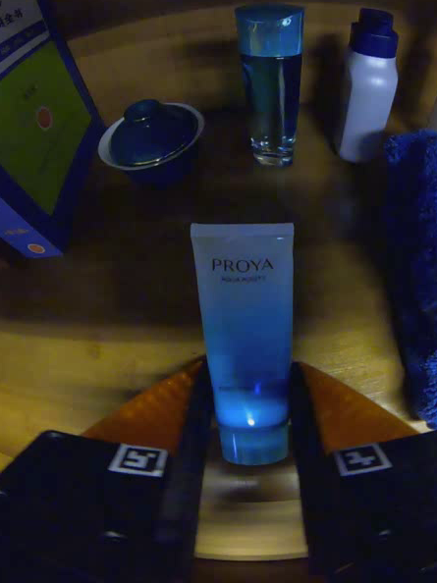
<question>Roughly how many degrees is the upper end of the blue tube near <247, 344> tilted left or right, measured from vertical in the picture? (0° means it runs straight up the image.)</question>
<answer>2° left.</answer>
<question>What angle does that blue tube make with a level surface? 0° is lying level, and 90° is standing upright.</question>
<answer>36°.</answer>
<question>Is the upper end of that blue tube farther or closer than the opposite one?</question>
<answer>Closer.</answer>
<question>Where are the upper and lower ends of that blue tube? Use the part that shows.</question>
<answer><243, 221> and <251, 465></answer>
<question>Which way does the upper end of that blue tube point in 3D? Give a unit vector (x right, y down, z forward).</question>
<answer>(-0.04, -0.95, -0.31)</answer>
